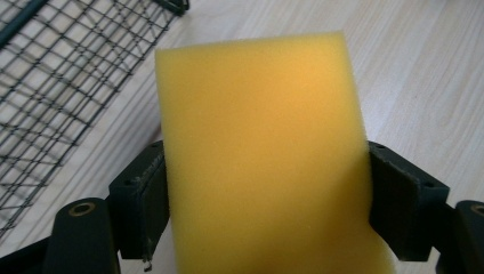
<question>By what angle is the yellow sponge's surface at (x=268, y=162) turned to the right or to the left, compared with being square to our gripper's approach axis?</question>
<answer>3° to the right</answer>
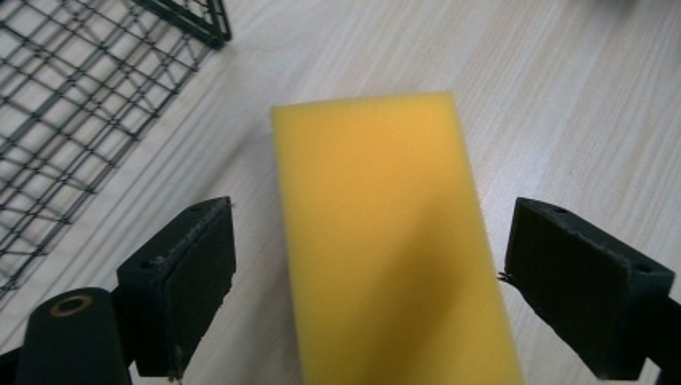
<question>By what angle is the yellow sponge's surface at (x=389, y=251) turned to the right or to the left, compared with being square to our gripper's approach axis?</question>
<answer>5° to the right</answer>
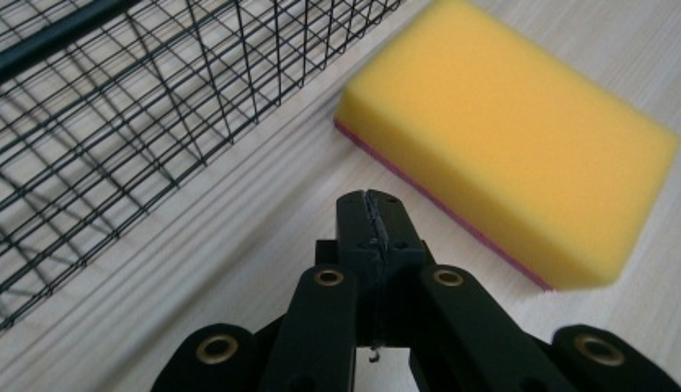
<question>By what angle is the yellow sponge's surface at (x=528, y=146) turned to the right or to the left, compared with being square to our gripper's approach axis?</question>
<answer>6° to the right</answer>
